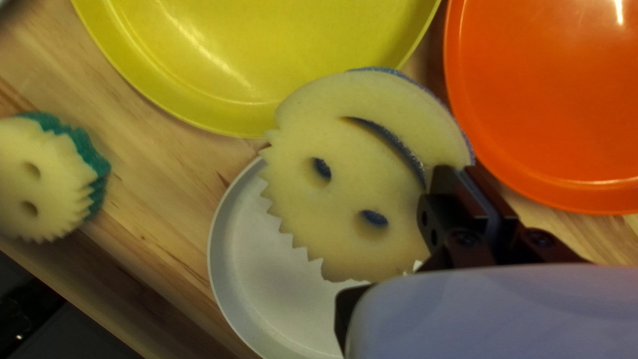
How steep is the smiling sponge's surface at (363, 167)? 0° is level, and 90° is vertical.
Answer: 10°
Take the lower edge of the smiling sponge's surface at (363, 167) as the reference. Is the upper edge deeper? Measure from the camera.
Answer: No
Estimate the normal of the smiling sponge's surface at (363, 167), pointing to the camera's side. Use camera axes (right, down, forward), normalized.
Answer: [-0.22, 0.42, -0.88]
